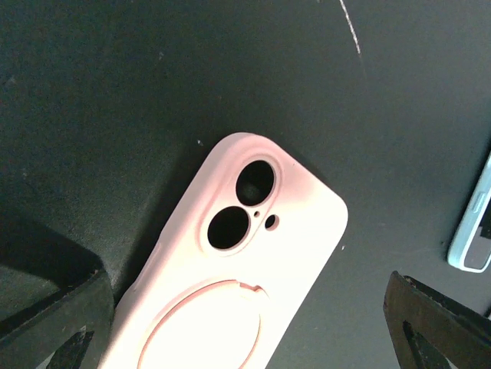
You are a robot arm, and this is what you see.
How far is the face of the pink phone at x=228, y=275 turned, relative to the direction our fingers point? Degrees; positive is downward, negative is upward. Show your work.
Normal (right, down, forward): x=0.53, y=0.27, z=-0.81
Fingers: x=0.02, y=-0.42, z=0.91
Result: -7
